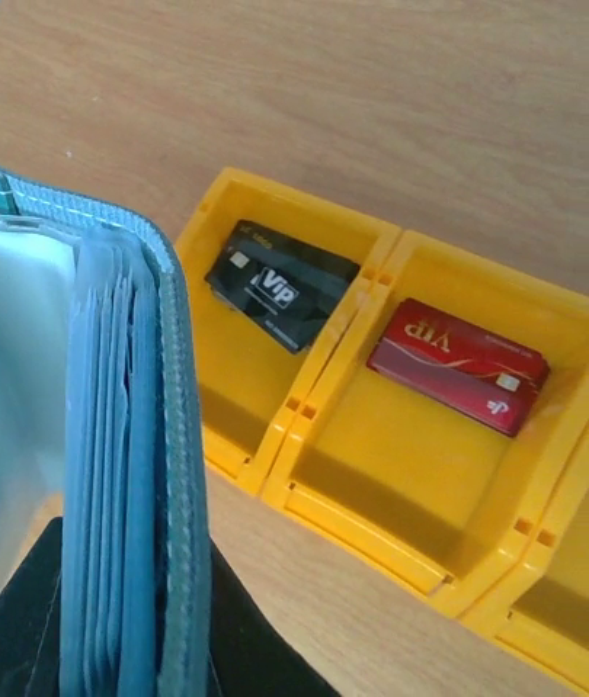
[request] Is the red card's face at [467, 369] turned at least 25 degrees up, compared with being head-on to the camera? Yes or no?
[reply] no
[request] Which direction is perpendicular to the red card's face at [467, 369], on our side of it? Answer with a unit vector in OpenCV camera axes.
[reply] x=-0.02, y=-0.28, z=-0.96
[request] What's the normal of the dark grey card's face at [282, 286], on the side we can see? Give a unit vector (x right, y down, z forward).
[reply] x=-0.02, y=-0.29, z=-0.96
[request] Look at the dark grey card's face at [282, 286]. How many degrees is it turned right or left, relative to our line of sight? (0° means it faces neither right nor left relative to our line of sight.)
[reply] left by 3 degrees
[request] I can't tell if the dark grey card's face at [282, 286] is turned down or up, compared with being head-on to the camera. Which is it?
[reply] up
